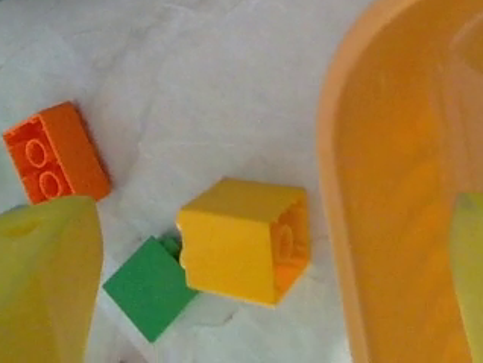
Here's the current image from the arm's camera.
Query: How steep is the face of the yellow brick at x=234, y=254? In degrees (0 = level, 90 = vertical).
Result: 0°
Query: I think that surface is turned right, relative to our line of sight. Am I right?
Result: No
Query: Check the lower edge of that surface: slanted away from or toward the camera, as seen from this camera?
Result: Away
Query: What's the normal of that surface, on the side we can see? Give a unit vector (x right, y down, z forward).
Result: (-0.49, 0.37, -0.79)
